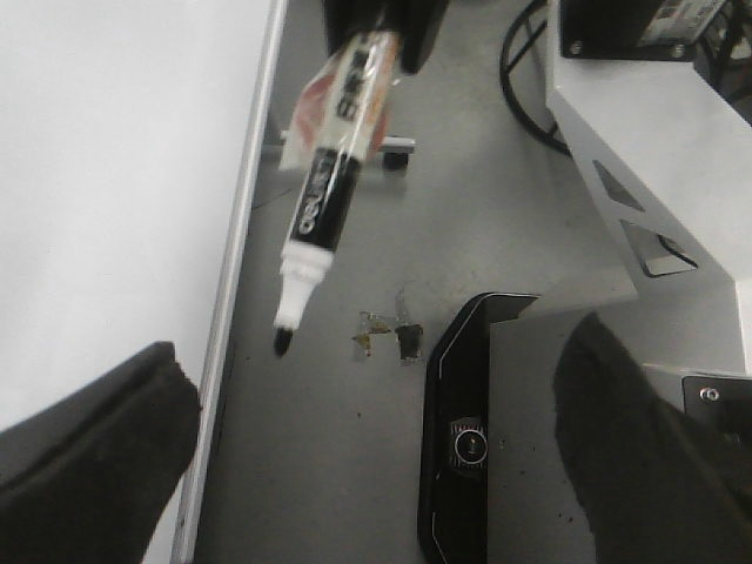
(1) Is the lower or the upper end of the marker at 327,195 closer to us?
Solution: Lower.
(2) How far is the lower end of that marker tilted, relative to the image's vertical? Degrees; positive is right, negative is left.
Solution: -17
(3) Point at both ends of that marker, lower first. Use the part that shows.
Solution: 278,355 and 378,26
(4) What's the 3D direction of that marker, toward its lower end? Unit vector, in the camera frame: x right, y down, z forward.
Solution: x=-0.27, y=0.96, z=-0.10
